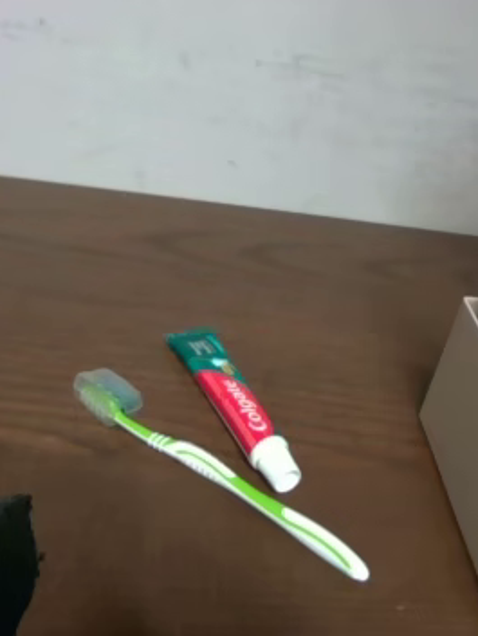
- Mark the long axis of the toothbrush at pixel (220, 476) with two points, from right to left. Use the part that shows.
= (370, 573) and (73, 381)
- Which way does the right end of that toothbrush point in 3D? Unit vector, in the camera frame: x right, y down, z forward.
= [0.79, 0.41, -0.45]
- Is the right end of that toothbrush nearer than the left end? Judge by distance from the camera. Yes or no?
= yes
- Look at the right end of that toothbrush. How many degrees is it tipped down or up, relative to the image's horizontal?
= down by 33 degrees
